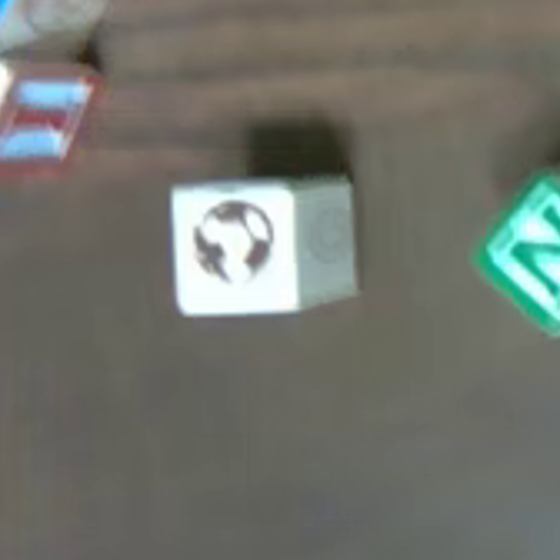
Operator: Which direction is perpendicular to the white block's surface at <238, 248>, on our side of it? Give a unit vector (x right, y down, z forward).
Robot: (-0.53, 0.14, -0.84)
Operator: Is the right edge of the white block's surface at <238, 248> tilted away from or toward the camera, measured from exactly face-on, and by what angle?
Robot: 34 degrees toward.
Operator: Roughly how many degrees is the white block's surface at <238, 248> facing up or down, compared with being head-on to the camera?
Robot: 8 degrees down.
